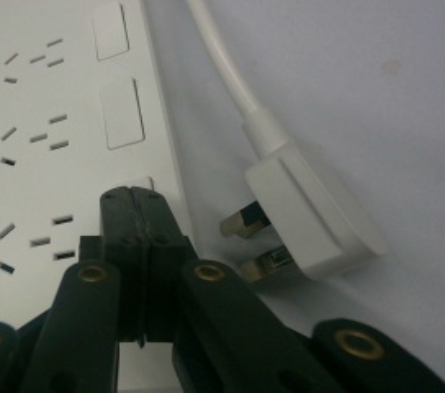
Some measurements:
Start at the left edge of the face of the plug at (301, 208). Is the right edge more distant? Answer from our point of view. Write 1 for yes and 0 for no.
0
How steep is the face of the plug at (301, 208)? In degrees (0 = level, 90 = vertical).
30°.
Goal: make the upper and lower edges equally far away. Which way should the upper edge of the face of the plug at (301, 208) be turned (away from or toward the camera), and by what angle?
Turn it toward the camera by 4°.
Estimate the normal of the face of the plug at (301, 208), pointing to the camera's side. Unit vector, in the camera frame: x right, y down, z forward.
x=-0.48, y=-0.09, z=-0.87
